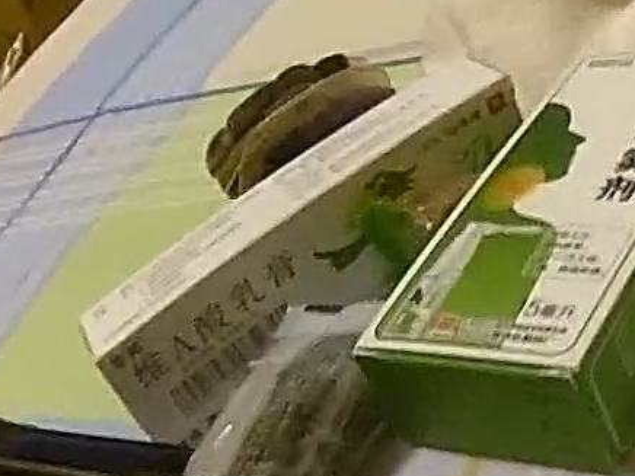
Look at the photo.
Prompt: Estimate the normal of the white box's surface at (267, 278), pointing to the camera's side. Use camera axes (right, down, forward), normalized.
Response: x=0.34, y=0.32, z=-0.88

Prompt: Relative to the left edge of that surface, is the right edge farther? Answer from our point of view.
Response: yes

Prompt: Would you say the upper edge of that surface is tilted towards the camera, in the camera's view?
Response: yes

